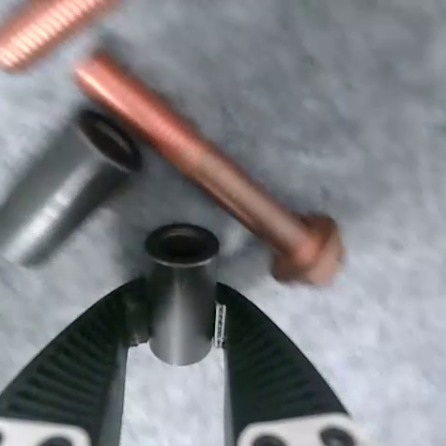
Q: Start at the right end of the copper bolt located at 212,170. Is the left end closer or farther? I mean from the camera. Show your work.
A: Ends: left 84,57; right 332,277
Axis, right to left (right, down, forward): [-0.70, -0.59, -0.40]
Result: closer
